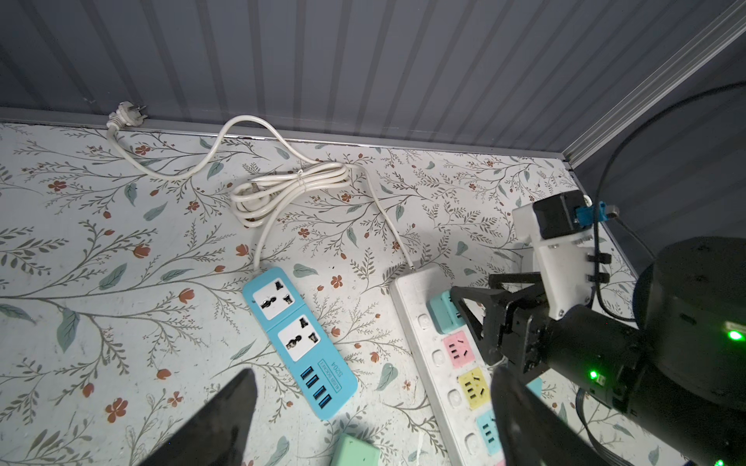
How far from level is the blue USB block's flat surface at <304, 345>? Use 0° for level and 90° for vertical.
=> 0 degrees
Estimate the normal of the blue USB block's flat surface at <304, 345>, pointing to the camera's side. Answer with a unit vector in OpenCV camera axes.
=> [0.27, -0.48, -0.83]
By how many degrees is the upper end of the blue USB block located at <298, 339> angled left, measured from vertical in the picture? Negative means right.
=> 29
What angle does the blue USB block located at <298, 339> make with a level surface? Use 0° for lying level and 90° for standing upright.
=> 0 degrees
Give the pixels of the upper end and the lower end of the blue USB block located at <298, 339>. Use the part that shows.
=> <261, 273> and <339, 410>
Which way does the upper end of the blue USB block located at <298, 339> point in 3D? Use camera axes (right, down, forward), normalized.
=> [-0.59, -0.77, 0.25]
